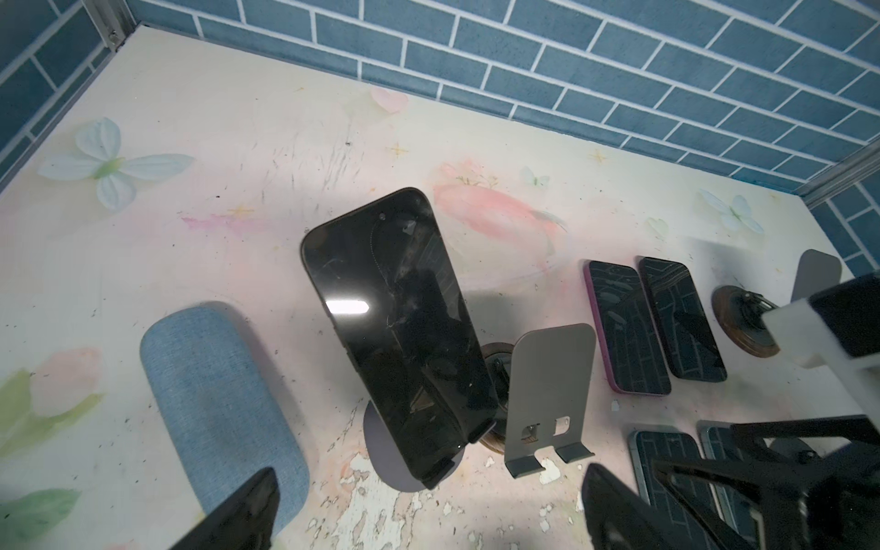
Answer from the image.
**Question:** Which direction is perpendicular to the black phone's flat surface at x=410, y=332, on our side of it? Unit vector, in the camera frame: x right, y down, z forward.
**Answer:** x=0.51, y=0.04, z=-0.86

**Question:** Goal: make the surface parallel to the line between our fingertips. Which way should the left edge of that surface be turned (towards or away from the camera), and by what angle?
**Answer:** Turn it away from the camera by 28 deg

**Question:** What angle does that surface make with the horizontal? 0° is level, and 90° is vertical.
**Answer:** 36 deg

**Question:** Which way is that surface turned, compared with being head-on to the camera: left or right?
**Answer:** Right

